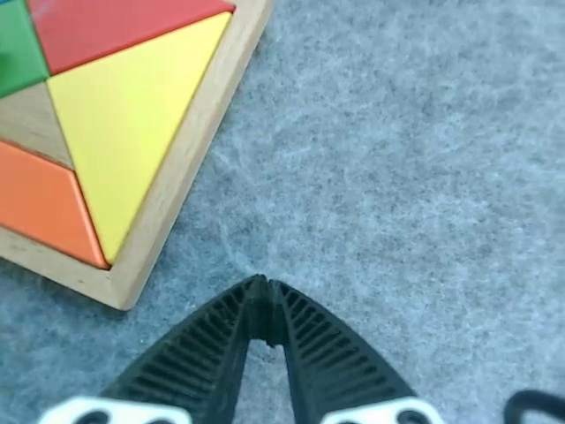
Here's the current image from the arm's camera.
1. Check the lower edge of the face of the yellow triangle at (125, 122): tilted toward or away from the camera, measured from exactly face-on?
Toward the camera.
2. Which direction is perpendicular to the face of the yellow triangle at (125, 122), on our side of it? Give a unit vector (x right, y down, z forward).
[-0.02, -0.14, -0.99]
